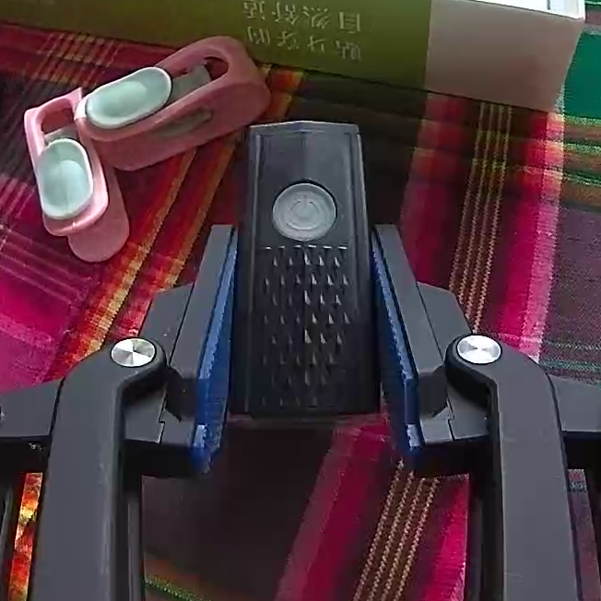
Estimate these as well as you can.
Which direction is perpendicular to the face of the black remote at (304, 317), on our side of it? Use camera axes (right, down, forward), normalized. [-0.07, -0.26, -0.96]
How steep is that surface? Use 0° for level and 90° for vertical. 4°
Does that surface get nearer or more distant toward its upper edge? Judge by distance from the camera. more distant
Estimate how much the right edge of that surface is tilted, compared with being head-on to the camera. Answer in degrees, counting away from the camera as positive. -4
